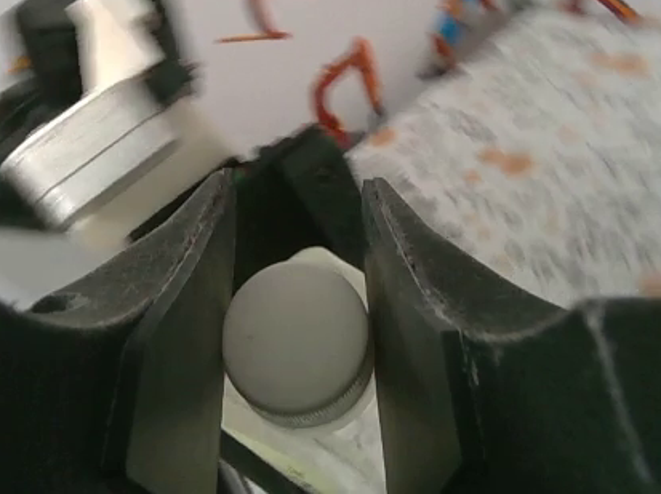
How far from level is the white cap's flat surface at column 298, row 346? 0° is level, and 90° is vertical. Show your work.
Normal (right, down, forward): x=0.04, y=-0.32, z=-0.95
Up: x=-0.41, y=-0.65, z=-0.64
Result: 37 degrees
